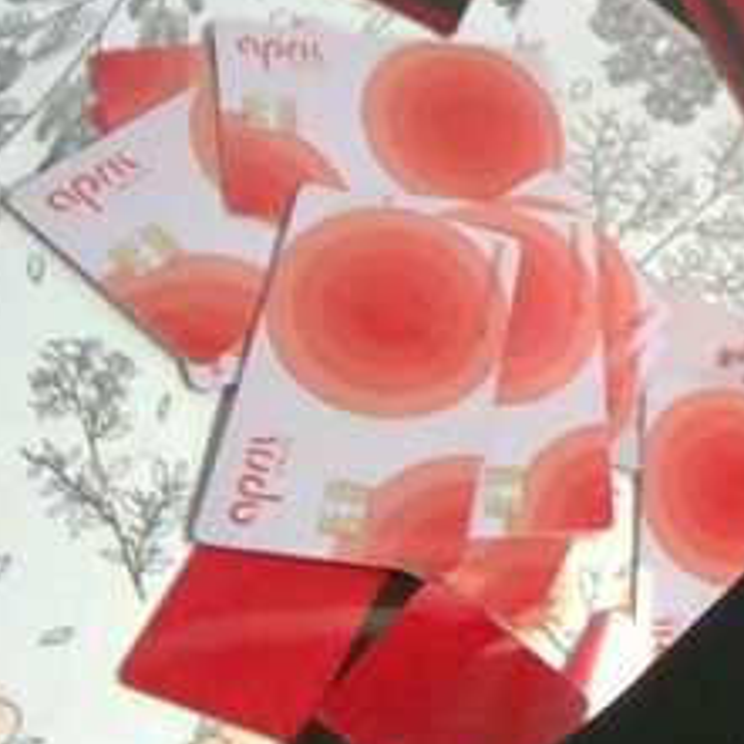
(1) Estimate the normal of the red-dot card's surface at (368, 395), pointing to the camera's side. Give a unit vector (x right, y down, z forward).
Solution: x=0.32, y=-0.36, z=-0.88
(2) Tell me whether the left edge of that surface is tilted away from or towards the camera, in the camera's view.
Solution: Towards the camera.
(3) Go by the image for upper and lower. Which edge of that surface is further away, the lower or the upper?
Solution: The upper edge.
